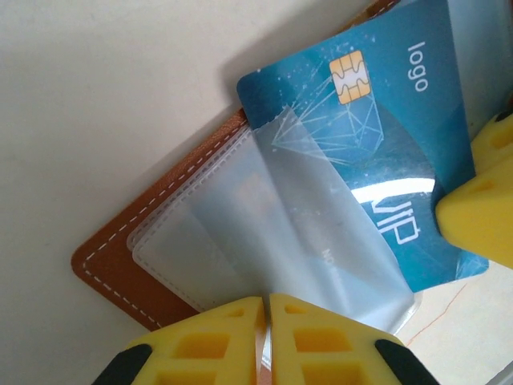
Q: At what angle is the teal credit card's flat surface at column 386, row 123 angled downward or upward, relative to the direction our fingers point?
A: 4° up
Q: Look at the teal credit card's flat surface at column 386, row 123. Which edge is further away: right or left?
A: Right
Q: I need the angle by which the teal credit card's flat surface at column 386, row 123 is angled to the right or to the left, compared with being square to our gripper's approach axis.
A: 8° right
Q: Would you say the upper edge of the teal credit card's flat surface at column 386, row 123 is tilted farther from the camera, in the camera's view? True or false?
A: False
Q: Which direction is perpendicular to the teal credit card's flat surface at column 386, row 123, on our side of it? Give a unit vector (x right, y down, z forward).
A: x=0.13, y=0.37, z=-0.92
